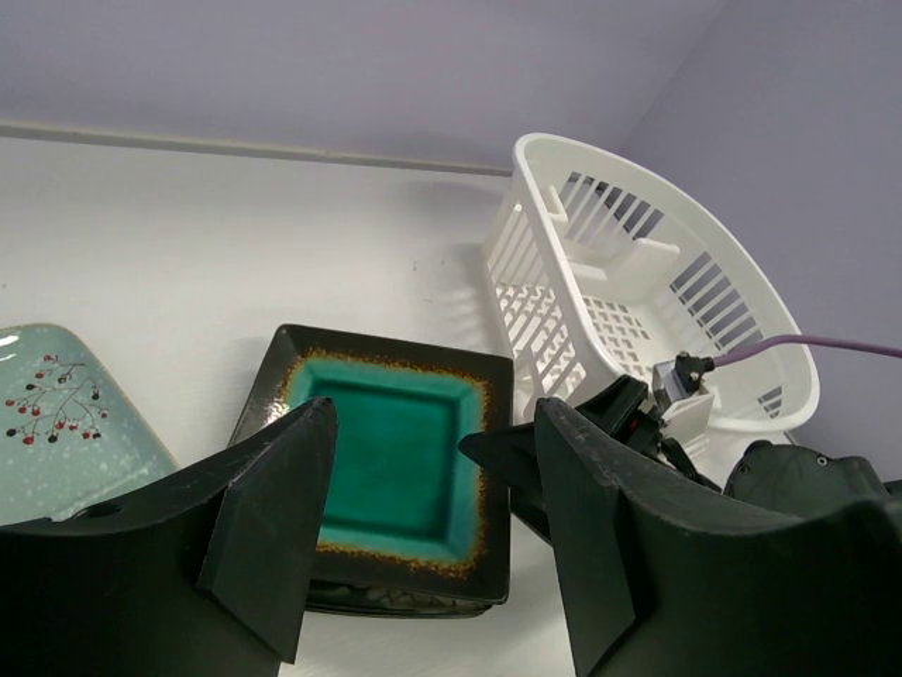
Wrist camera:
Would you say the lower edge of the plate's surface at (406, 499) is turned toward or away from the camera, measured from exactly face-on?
toward the camera
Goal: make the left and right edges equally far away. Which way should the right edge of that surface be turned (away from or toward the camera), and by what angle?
turn it 3° toward the camera
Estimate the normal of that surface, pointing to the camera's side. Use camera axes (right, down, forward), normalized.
[0.12, -0.65, -0.75]
